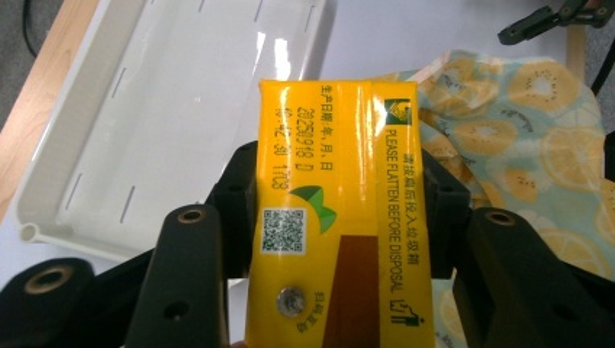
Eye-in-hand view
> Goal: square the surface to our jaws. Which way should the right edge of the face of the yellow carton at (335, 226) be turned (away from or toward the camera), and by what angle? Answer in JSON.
{"turn": "none", "degrees": 0}
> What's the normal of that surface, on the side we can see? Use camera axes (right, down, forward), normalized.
(0.00, -0.27, -0.96)
